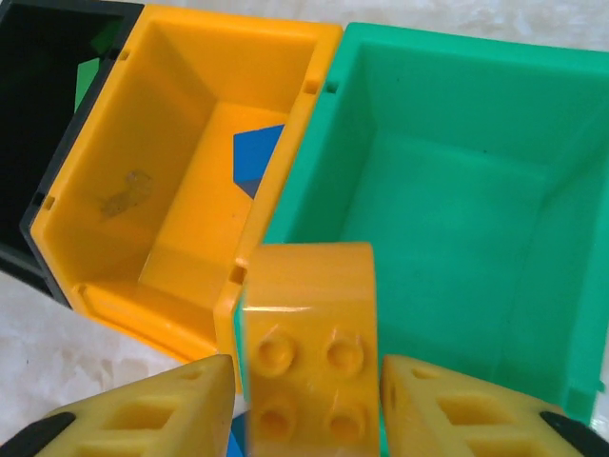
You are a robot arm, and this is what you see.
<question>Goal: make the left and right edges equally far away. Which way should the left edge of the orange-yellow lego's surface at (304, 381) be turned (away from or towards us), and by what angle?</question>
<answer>Turn it towards us by 2°.</answer>
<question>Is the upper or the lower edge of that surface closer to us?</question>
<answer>Upper.</answer>
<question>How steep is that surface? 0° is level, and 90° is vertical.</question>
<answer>23°.</answer>
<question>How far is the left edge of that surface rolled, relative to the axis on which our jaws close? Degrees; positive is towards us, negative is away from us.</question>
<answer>-2</answer>
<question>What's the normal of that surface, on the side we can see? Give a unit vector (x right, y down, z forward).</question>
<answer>x=-0.03, y=0.10, z=-0.99</answer>
